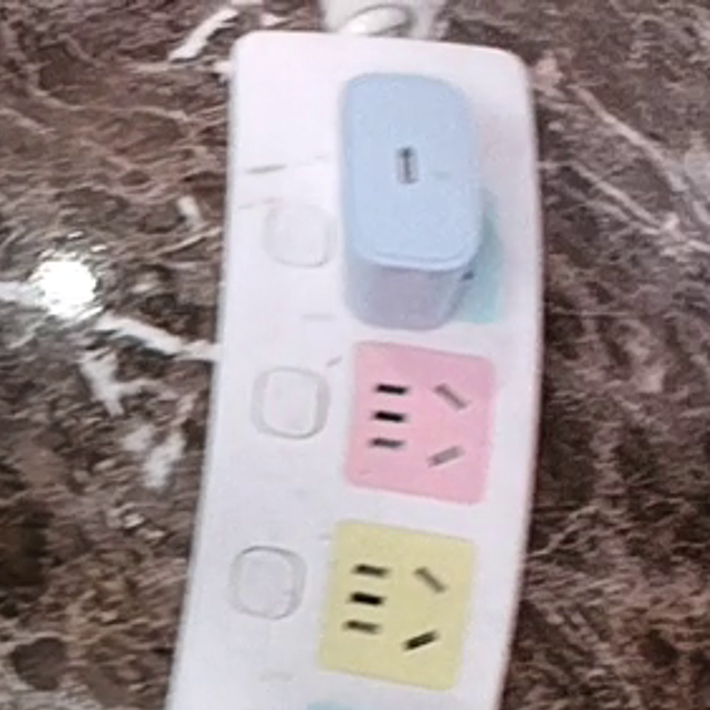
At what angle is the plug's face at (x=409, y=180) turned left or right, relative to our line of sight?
right by 4 degrees

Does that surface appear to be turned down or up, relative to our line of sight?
up

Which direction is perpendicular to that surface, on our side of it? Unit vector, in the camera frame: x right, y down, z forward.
(0.02, -0.24, -0.97)

